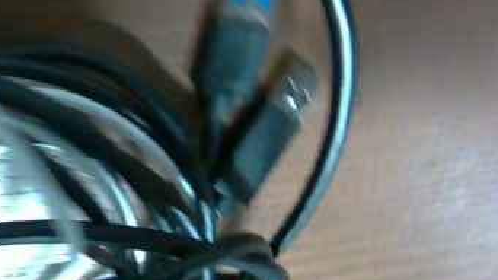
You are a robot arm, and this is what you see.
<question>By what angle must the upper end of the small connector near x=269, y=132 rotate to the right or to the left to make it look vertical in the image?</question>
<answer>Turn it 31 degrees to the left</answer>
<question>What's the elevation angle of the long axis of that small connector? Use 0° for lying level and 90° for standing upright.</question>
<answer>9 degrees</answer>
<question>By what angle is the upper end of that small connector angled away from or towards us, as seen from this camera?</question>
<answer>10 degrees away from us</answer>
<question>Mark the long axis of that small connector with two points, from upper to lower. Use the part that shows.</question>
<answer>x=311, y=61 and x=230, y=197</answer>
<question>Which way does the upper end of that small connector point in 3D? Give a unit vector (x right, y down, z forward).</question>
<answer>[0.48, -0.87, 0.14]</answer>
